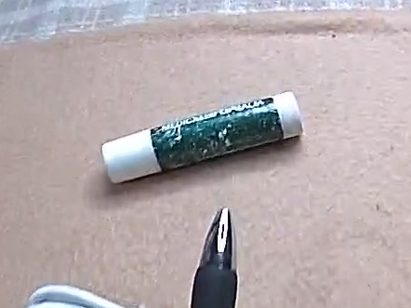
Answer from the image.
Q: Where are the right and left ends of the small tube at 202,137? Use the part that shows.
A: 300,111 and 105,166
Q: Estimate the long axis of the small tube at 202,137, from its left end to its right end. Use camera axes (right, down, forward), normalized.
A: (0.96, -0.28, -0.07)
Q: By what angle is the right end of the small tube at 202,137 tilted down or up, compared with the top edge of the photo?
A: 16 degrees up.
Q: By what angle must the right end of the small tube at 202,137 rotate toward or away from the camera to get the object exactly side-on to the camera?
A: Turn it 4 degrees away from the camera.
